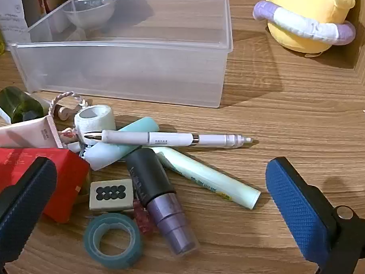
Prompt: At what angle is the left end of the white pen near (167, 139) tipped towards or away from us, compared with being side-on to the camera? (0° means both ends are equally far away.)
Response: 8° towards us

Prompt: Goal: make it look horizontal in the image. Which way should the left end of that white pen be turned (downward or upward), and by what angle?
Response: turn it 2° downward

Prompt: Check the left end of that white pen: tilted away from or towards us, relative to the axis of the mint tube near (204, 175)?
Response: towards us

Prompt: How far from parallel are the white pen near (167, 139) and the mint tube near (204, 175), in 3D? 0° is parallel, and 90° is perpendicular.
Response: 39°

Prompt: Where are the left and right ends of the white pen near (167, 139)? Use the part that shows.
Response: (82, 134) and (252, 140)

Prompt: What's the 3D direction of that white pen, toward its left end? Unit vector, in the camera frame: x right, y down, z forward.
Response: x=-0.98, y=-0.03, z=-0.18

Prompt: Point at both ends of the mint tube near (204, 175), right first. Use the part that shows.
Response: (257, 202) and (152, 147)

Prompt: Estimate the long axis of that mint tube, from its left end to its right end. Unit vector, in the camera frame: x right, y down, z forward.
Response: x=0.84, y=0.42, z=-0.34

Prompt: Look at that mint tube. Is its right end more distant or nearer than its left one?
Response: nearer

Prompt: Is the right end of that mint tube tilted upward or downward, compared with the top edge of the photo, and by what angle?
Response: 27° downward

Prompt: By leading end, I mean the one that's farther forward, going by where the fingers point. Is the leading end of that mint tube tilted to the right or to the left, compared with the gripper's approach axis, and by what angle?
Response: 55° to the left

